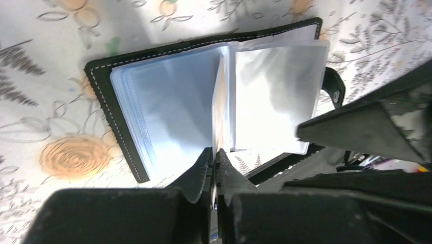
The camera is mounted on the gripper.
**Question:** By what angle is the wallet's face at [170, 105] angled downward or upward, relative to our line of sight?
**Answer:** Downward by 29 deg

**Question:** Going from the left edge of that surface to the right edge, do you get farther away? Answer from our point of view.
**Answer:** Yes

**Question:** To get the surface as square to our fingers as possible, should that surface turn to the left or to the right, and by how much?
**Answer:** Turn it to the left by 21 deg

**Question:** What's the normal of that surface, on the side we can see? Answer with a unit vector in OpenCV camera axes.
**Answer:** x=0.35, y=0.54, z=-0.77

